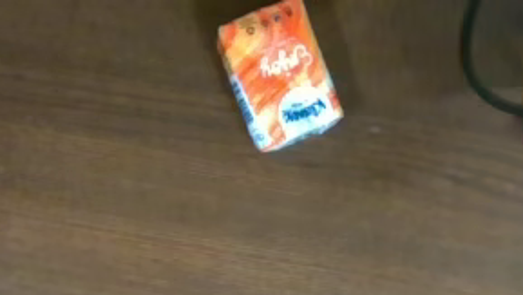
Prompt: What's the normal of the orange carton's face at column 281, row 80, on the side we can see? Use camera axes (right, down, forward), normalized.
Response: x=0.12, y=0.00, z=-0.99

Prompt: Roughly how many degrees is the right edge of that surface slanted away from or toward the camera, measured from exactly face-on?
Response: 8° away.

